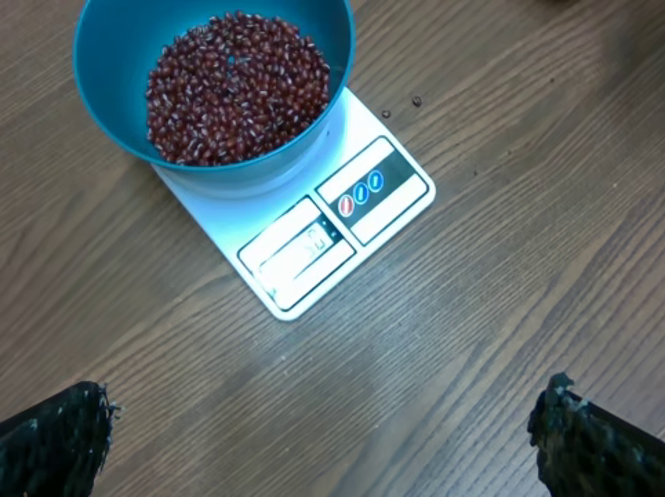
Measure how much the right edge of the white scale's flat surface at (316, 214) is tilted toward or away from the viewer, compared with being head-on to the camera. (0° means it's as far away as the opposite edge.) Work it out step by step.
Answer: Normal (right, down, forward): x=0.06, y=-0.15, z=-0.99
Result: Away from the viewer by 1 degree.
